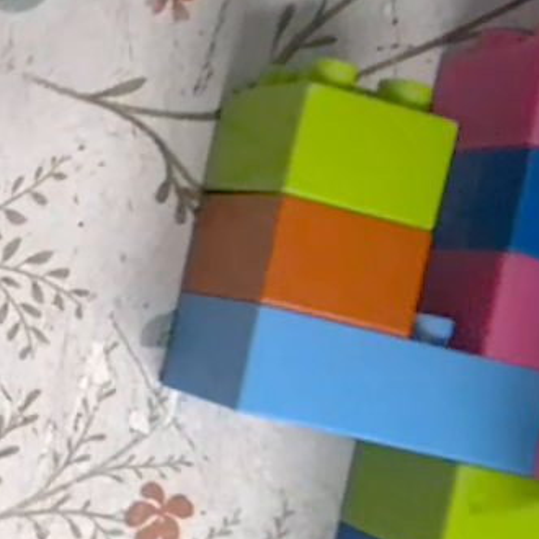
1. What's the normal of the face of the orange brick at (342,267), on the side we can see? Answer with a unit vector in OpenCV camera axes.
[0.50, 0.05, -0.86]
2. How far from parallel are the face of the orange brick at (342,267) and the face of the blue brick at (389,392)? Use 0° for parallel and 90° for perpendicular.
1 deg
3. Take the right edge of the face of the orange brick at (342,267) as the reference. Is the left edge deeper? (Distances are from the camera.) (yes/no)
no
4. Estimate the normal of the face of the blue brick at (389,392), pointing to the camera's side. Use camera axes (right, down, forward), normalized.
[0.51, 0.04, -0.86]
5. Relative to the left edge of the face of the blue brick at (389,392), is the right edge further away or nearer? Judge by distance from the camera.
further away
